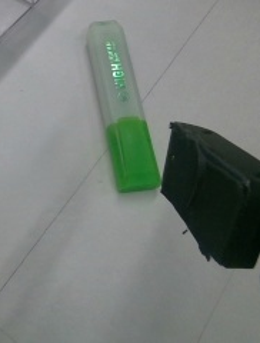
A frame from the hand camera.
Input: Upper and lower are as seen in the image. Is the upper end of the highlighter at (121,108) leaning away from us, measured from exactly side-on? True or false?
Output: True
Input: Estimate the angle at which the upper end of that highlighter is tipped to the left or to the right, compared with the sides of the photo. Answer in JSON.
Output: {"direction": "left", "degrees": 13}
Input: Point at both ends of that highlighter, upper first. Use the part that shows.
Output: (101,20) and (140,190)
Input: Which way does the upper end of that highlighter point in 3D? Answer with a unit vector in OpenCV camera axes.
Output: (-0.19, -0.92, 0.35)
